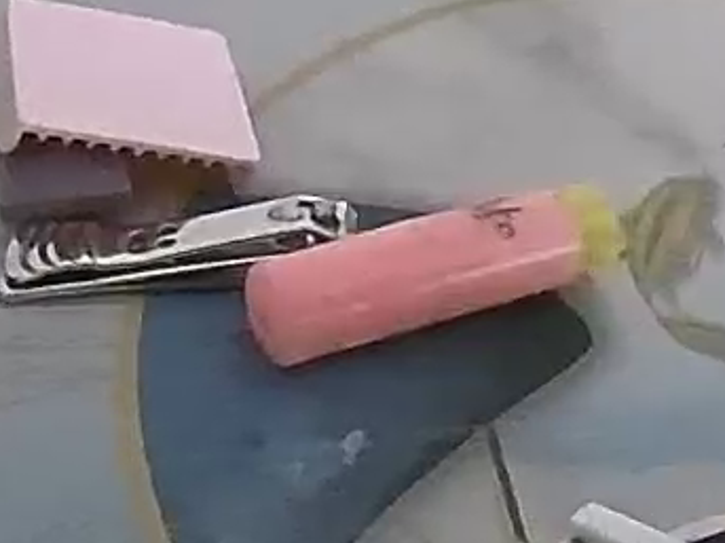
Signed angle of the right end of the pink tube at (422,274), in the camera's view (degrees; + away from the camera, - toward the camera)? 22
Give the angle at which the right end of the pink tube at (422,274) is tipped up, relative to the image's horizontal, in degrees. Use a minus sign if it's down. 17
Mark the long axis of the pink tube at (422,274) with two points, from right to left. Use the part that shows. (596,224) and (249,328)
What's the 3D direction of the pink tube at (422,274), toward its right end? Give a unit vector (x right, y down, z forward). [0.90, -0.28, 0.33]
